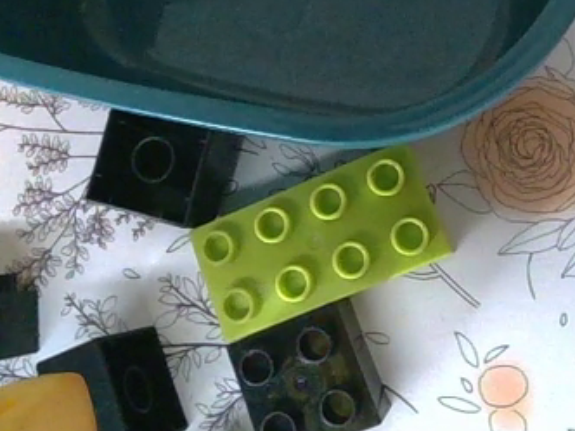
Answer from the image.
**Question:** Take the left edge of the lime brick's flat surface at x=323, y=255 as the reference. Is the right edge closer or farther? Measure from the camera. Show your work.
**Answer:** Normal (right, down, forward): (-0.26, -0.05, -0.96)
Result: closer

